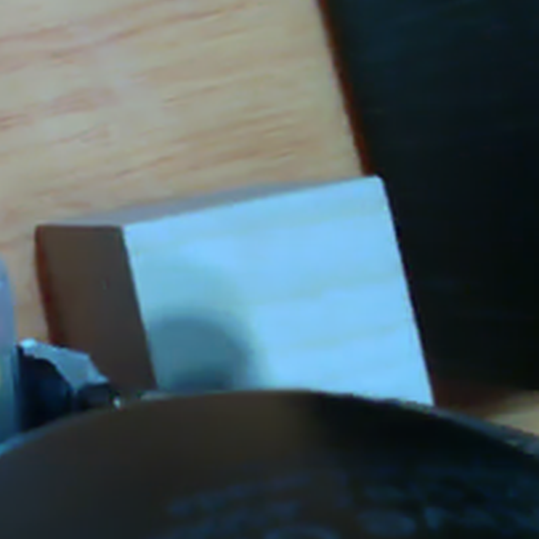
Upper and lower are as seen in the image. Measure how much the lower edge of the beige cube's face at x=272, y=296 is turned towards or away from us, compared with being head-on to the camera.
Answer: 3° away from us.
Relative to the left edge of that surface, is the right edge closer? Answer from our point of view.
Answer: No.
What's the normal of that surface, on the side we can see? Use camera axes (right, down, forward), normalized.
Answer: (0.45, 0.02, -0.89)
